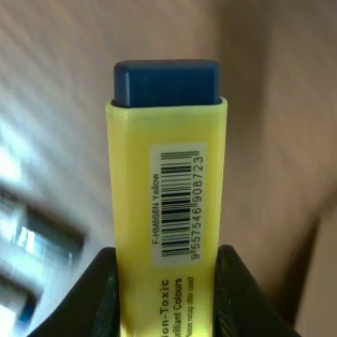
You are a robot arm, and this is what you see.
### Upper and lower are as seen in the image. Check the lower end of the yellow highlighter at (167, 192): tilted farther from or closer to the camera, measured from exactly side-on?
farther

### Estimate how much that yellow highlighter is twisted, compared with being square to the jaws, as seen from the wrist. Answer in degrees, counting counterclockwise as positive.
2

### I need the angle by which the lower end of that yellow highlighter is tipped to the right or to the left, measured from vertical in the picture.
1 degree right

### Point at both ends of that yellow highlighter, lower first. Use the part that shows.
(169, 336) and (165, 60)

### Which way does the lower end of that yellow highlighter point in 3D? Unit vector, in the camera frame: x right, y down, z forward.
(0.01, 0.94, 0.34)

